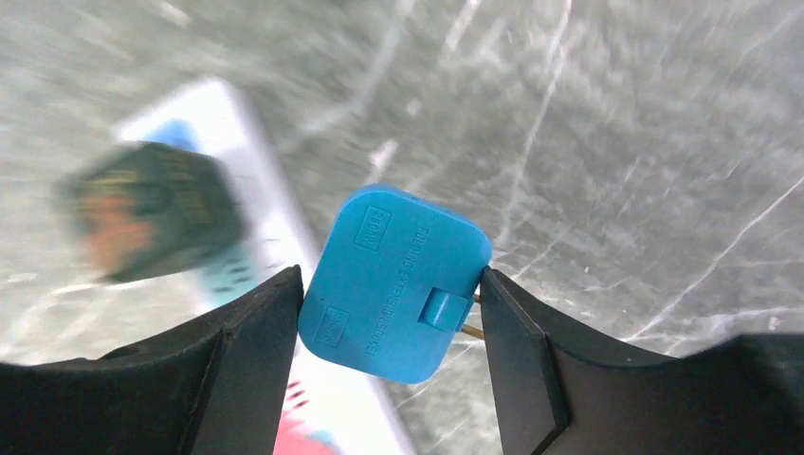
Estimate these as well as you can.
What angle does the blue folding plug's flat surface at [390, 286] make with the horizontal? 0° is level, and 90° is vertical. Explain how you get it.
Normal (right, down, forward): (0.05, 0.16, -0.99)
Up: (-0.12, 0.02, -0.99)
Result: 12 deg.
